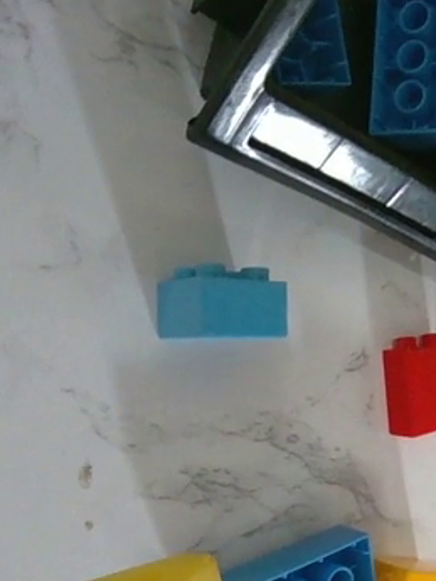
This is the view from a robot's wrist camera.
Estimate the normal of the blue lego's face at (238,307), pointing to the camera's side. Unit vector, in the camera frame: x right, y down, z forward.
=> x=0.47, y=-0.10, z=-0.88
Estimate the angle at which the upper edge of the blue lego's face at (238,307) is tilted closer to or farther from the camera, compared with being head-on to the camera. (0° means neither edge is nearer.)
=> 5° farther
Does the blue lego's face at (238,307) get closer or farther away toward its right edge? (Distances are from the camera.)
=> farther away
